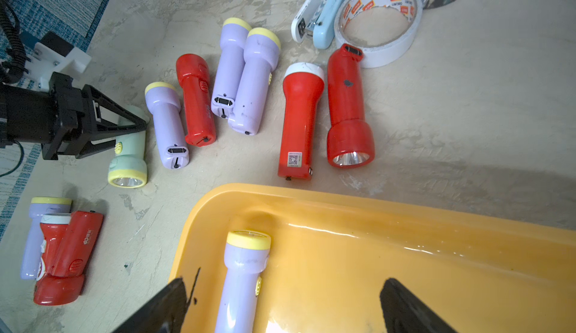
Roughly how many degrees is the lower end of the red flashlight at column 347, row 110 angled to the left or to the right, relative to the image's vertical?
5 degrees to the right
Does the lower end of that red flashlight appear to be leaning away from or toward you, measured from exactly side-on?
toward me
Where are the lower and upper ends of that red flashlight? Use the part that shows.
column 352, row 167 and column 342, row 44
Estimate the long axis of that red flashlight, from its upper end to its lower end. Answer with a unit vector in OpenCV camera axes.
x=-0.01, y=0.93, z=-0.36
